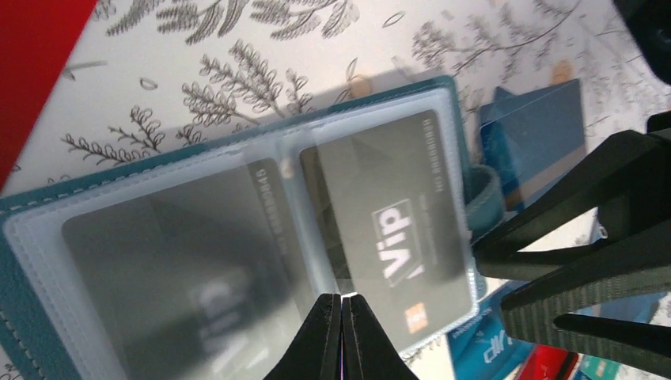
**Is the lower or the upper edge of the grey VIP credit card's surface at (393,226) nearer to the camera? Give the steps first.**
Normal (right, down, forward): (0.40, 0.14, -0.91)
Result: Upper.

